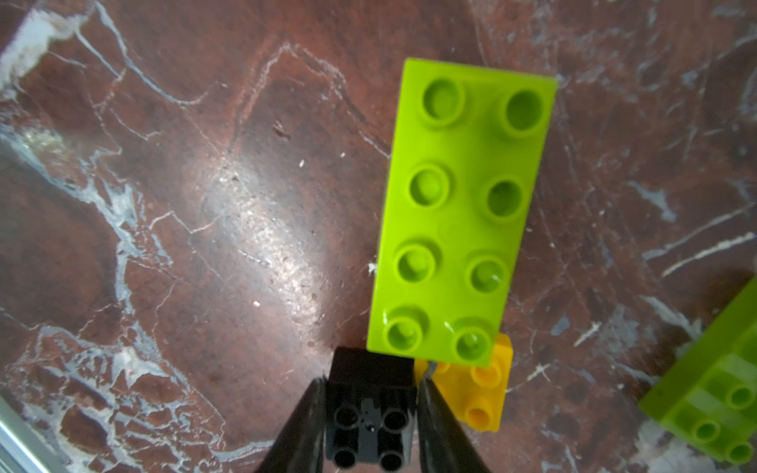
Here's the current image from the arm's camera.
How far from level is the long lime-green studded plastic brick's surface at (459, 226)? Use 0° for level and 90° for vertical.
2 deg

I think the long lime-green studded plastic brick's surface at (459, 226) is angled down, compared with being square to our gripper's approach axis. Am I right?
no

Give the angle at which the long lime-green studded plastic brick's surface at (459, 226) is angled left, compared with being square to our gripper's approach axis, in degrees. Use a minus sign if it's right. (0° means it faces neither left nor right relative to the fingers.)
3

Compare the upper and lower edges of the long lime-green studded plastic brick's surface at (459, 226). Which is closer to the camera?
upper

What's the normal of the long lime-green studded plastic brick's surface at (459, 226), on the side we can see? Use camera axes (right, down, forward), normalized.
(-0.03, 0.23, -0.97)

